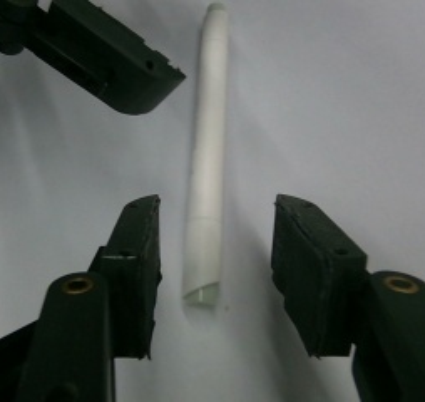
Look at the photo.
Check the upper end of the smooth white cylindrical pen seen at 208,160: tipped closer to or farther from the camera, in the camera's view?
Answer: farther from the camera
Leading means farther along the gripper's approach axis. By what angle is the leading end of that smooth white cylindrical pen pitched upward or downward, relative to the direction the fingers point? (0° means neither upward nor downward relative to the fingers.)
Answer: upward by 48°
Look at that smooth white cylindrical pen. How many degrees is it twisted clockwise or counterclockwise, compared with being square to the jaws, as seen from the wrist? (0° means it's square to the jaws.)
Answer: clockwise by 5°
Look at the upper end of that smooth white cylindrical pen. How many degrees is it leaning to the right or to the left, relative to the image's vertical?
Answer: to the right by 3°
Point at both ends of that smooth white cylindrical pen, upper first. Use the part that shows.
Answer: 216,4 and 201,303
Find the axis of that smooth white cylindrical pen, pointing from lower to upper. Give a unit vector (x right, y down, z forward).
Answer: (0.04, -0.91, 0.41)
